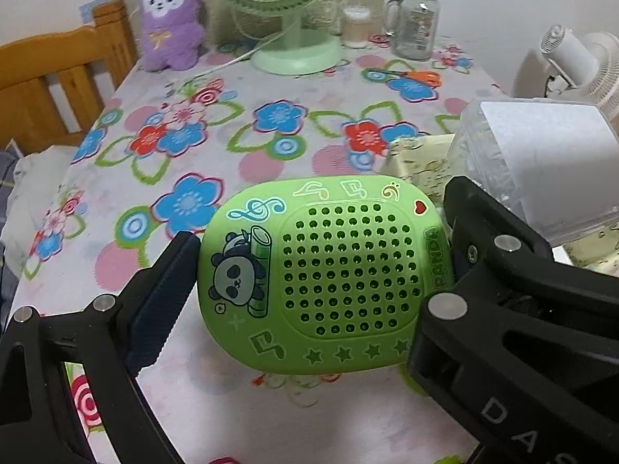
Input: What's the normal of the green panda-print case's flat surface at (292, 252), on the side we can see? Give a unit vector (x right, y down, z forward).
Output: x=-0.01, y=-0.30, z=-0.95
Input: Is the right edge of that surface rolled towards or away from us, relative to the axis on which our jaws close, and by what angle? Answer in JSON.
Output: {"direction": "away", "degrees": 1}
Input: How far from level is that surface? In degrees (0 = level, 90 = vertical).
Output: 16°
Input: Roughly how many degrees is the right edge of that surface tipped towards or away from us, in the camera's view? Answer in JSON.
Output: {"direction": "towards", "degrees": 4}
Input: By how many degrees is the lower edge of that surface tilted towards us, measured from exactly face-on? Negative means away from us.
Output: 14
